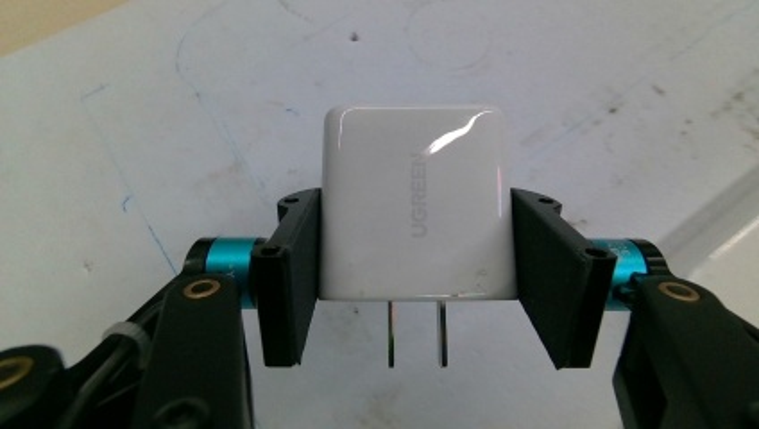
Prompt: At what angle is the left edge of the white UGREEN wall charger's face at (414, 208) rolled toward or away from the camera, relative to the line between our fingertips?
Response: 1 degree away from the camera

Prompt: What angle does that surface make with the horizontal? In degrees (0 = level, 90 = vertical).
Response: 7 degrees

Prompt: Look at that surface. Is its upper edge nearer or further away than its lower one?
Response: further away

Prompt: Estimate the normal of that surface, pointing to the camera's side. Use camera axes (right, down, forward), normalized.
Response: [-0.01, -0.18, -0.98]

